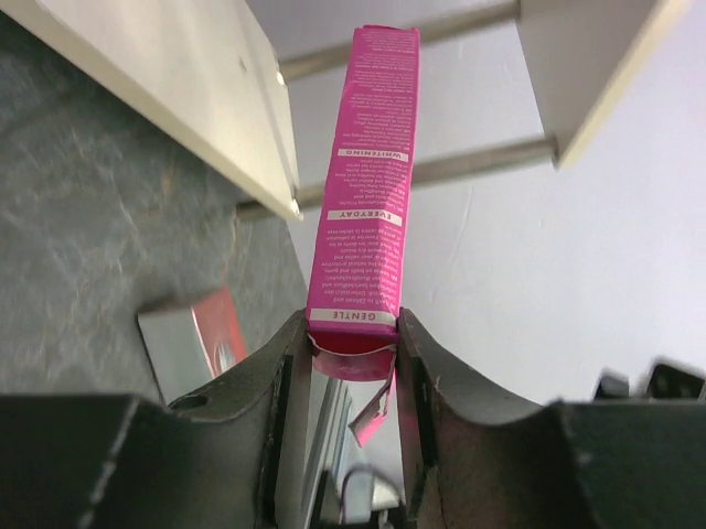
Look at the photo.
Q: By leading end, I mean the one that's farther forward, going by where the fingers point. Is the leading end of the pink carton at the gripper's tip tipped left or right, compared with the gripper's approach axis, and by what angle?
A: right by 7 degrees
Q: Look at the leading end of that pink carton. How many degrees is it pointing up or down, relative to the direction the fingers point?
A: up by 10 degrees
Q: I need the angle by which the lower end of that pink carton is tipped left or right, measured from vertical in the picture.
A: left by 7 degrees
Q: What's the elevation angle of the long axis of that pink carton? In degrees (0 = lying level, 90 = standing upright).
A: 11 degrees
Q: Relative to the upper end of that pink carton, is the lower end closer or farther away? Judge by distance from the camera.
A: closer
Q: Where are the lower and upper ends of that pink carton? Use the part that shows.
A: (344, 379) and (389, 27)
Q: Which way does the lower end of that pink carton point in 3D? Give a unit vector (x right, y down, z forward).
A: (-0.12, 0.86, -0.50)
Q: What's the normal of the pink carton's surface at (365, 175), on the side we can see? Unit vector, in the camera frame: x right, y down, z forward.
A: (-0.08, -0.51, -0.86)
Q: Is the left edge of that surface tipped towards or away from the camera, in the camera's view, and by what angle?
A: away from the camera by 4 degrees
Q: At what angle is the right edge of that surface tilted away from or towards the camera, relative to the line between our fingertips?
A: towards the camera by 4 degrees
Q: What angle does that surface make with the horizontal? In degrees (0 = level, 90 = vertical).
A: 80 degrees
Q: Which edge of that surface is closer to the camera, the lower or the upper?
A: the lower edge
